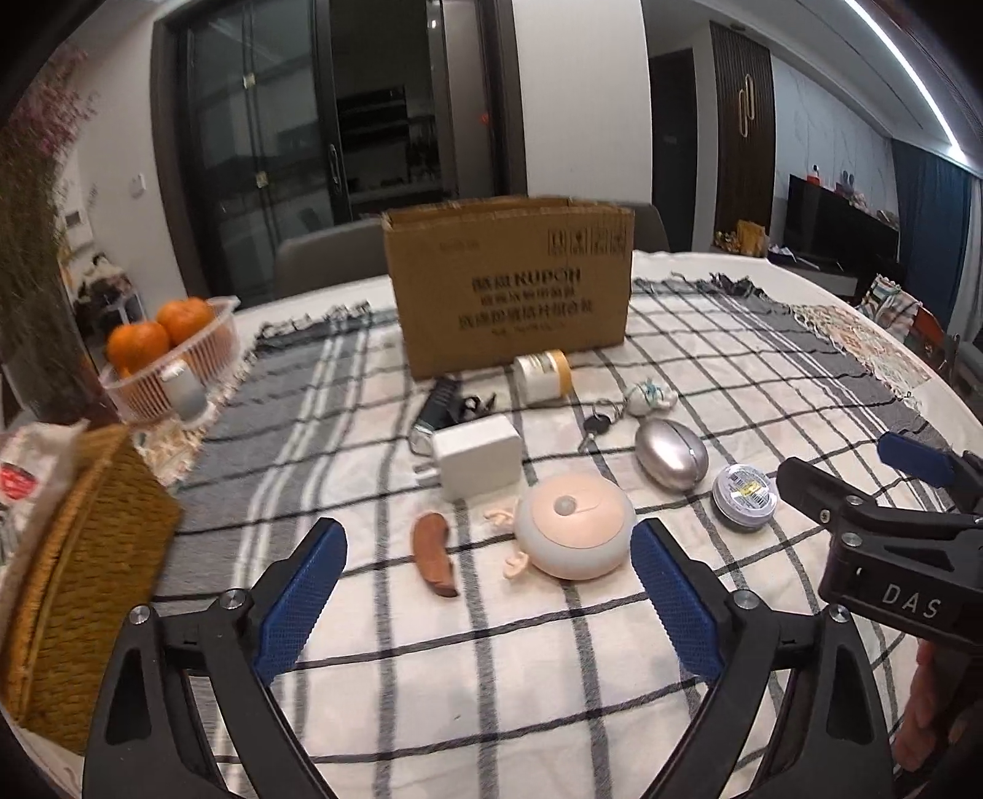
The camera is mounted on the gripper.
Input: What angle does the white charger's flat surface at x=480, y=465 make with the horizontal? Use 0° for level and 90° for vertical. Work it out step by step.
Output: Normal (right, down, forward): x=0.33, y=0.51, z=-0.79
Up: x=-0.07, y=-0.80, z=-0.59
Result: 88°
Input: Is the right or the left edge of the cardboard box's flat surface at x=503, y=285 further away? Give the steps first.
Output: Normal (right, down, forward): x=0.24, y=0.58, z=-0.77
Result: Right
